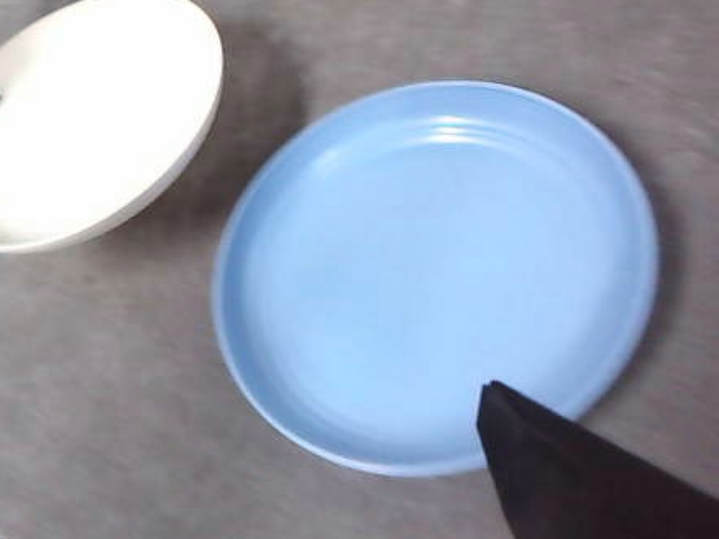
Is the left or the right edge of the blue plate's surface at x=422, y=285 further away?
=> the left edge
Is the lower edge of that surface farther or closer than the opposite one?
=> closer
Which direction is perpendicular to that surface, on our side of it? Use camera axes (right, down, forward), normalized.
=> x=-0.23, y=-0.38, z=-0.90
